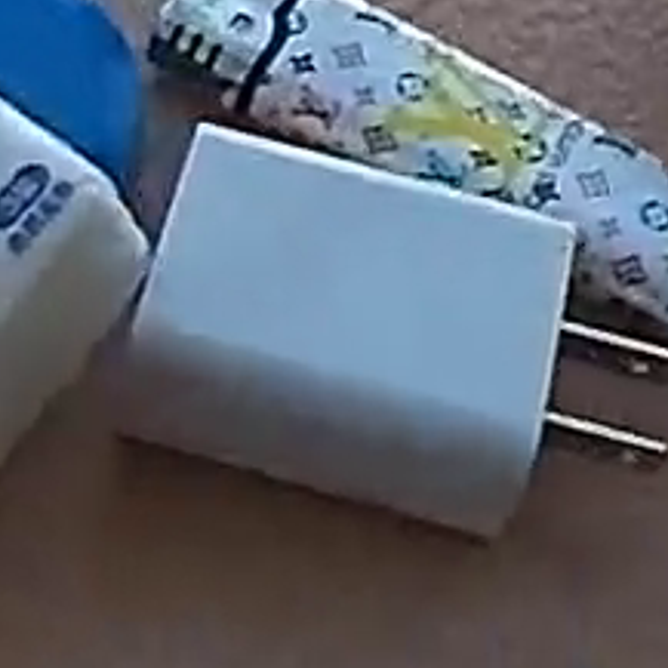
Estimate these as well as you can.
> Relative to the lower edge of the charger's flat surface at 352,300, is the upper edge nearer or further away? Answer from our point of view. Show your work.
Normal (right, down, forward): [0.15, -0.52, -0.84]
Result: Further away.
